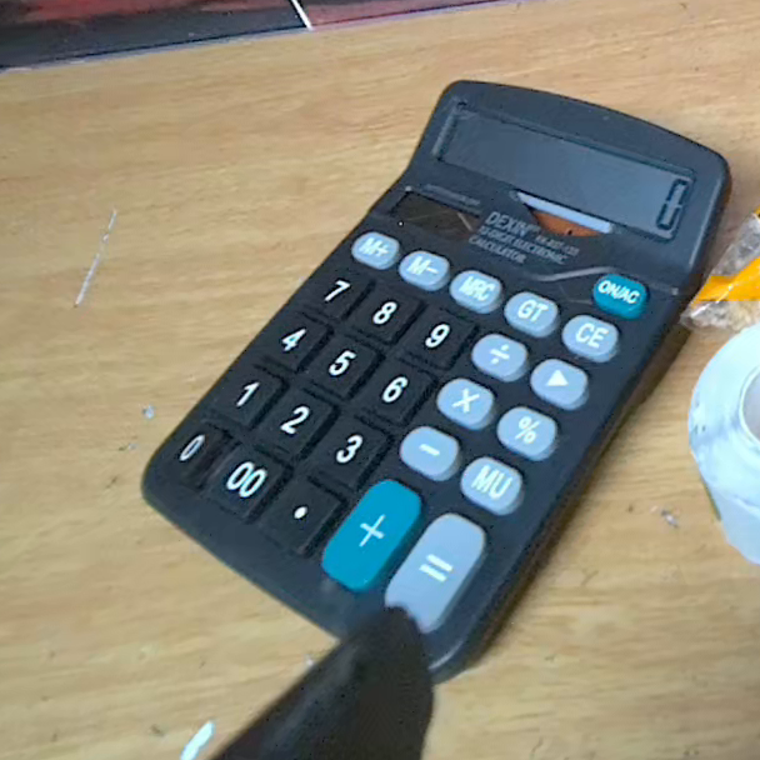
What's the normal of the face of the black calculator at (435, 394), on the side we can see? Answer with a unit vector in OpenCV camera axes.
(-0.51, -0.50, -0.70)
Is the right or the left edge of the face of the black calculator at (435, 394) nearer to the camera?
Right
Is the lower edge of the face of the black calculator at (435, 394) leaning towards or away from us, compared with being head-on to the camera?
Towards
